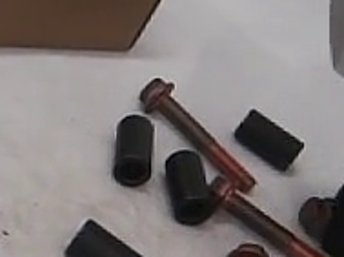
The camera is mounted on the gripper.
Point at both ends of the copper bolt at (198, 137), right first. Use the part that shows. (252, 188) and (146, 86)
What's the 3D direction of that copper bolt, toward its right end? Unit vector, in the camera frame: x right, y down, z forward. [0.69, 0.67, -0.28]
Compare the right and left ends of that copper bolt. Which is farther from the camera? Left
